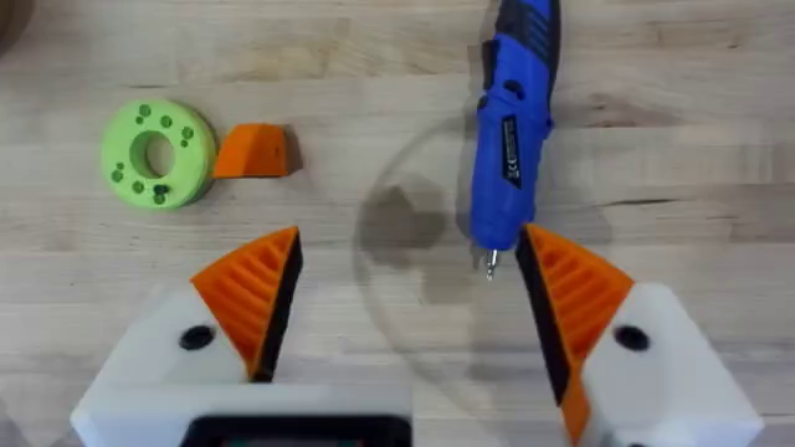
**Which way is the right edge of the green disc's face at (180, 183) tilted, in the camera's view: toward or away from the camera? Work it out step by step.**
Normal (right, down, forward): [-0.09, 0.10, -0.99]
Result: toward

